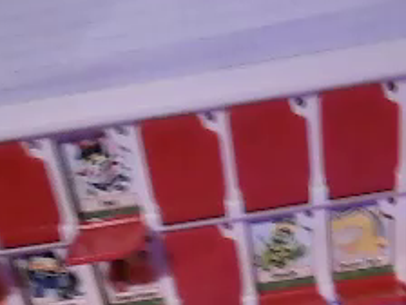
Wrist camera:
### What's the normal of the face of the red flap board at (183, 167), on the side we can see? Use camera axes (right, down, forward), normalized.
x=-0.01, y=0.24, z=-0.97

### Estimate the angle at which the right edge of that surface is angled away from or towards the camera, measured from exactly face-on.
2° towards

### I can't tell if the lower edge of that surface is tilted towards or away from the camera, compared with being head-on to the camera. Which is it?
Away

